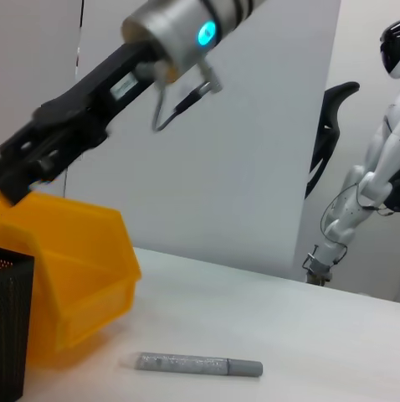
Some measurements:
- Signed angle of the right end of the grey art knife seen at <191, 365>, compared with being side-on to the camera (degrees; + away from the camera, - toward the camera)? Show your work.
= Ends: right <263, 370>; left <121, 360>
Axis, left to right (right, down, forward): (0.97, 0.10, 0.20)
Result: 12
